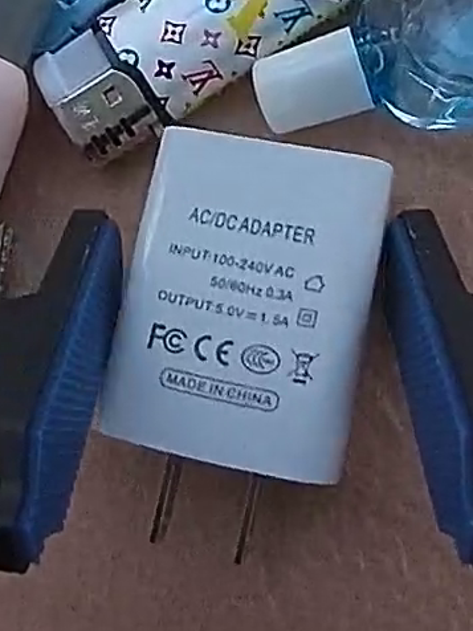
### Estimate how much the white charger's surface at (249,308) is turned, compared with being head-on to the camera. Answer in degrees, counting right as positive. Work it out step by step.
Normal (right, down, forward): (-0.11, -0.03, -0.99)
Result: -5

